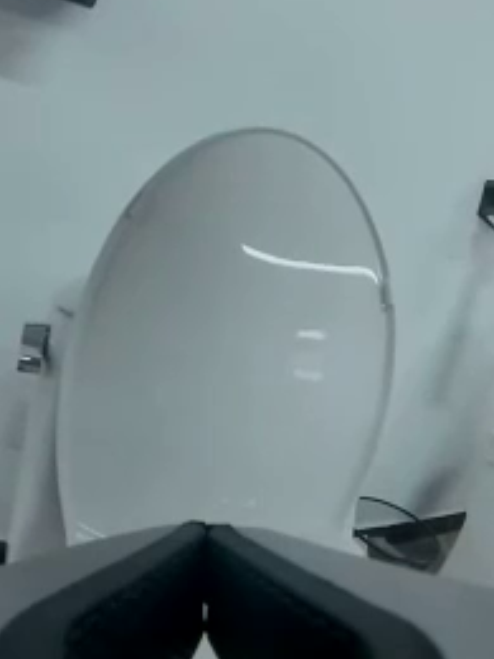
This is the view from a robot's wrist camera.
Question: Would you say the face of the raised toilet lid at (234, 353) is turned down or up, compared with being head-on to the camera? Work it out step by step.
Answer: Normal (right, down, forward): [0.50, 0.07, -0.87]
Result: down

